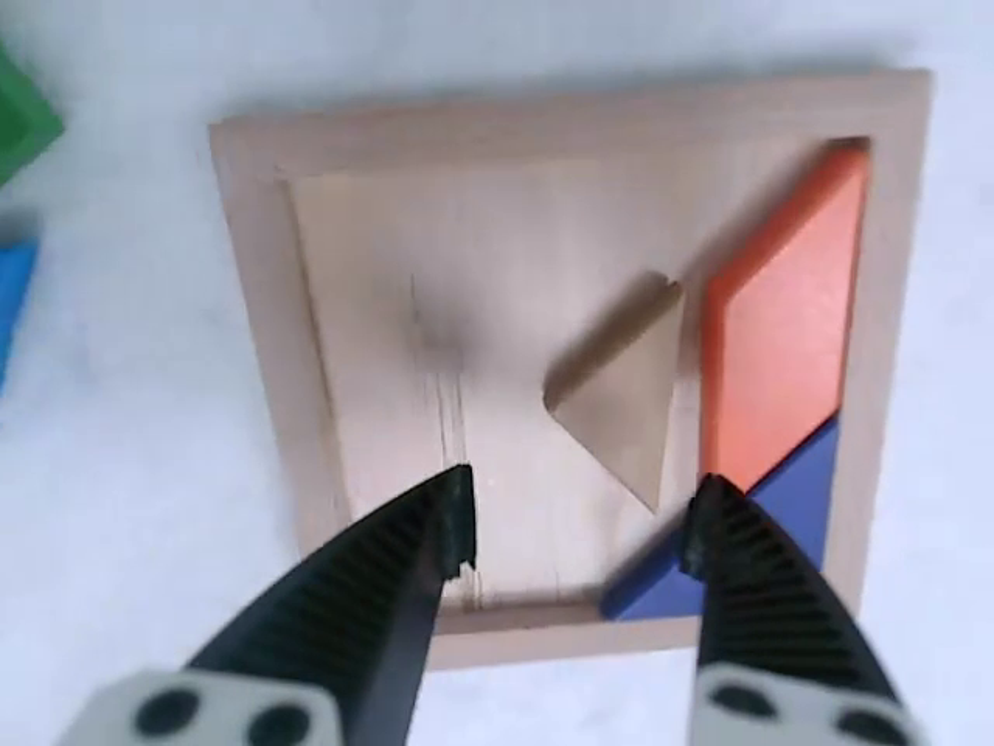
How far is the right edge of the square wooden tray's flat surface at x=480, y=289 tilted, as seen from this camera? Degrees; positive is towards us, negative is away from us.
-2

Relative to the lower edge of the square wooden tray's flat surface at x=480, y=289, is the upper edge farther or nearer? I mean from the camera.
nearer

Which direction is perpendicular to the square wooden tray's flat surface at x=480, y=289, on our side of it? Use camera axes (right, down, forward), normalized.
[0.06, 0.38, -0.92]

